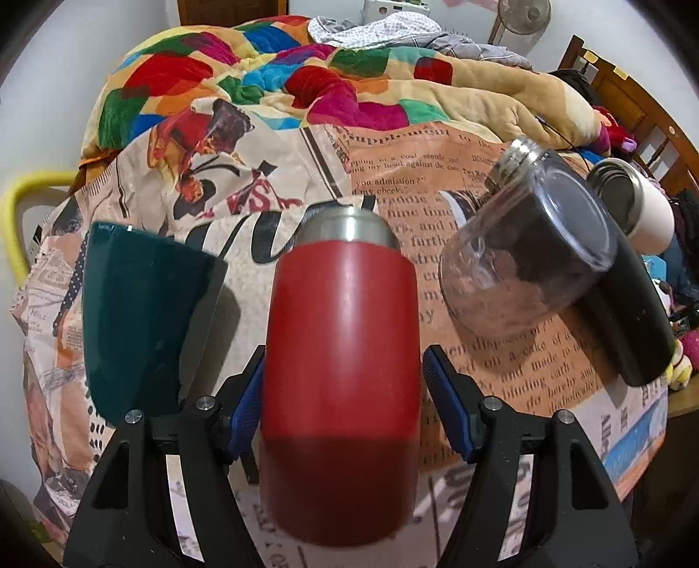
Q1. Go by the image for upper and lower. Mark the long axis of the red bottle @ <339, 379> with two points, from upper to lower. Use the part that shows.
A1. <343, 206> and <337, 547>

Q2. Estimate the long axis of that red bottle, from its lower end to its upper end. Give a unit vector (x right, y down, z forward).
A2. x=0.01, y=-0.94, z=0.34

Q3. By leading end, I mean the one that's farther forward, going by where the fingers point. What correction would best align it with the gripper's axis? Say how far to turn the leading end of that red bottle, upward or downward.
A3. turn it 54 deg downward

